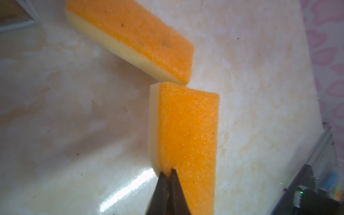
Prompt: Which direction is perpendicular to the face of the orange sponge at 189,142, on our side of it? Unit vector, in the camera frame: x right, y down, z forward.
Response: (0.58, 0.00, -0.82)

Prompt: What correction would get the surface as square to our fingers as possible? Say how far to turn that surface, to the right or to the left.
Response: turn it 35 deg to the left

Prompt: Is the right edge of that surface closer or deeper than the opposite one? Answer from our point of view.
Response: deeper

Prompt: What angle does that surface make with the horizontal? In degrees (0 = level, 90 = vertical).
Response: 9 deg

